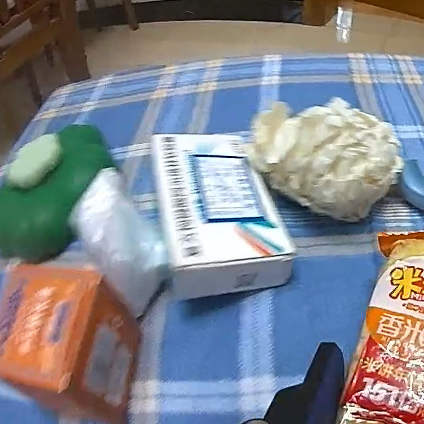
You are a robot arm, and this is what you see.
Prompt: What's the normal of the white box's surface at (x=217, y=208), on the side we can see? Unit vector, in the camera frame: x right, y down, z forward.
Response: x=0.13, y=-0.75, z=-0.65

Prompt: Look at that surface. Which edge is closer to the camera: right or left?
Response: The left edge.

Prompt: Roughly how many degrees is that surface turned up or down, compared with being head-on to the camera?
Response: Up by 50°.

